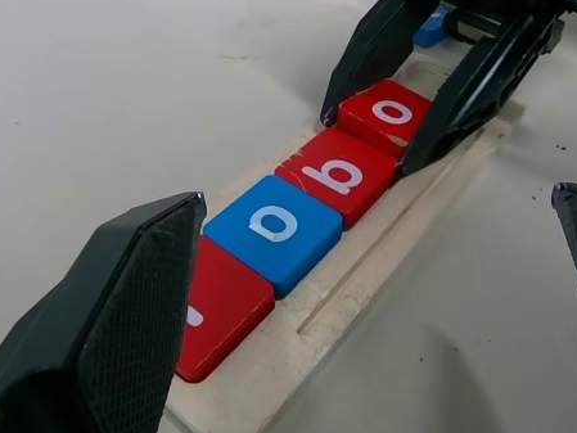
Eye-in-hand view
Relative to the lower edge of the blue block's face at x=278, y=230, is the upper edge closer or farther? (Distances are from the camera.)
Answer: farther
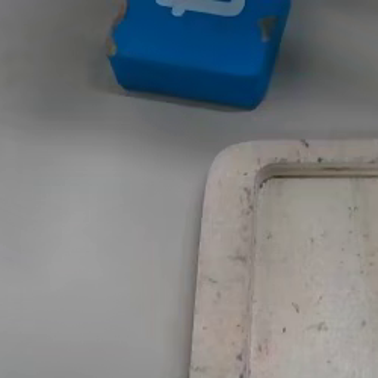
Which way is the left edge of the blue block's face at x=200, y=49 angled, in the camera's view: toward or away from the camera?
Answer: away
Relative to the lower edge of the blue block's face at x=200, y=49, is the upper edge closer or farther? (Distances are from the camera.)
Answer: farther
